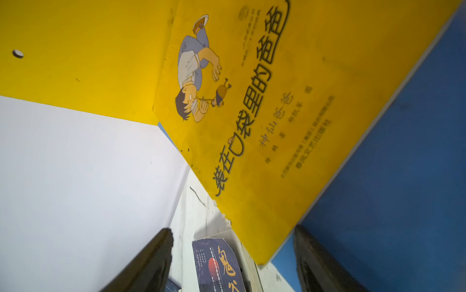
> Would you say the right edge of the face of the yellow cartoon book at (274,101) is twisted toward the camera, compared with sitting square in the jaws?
Yes.
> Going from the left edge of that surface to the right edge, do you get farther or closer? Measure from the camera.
Closer.
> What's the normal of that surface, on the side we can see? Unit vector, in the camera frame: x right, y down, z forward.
(-0.67, -0.04, -0.75)
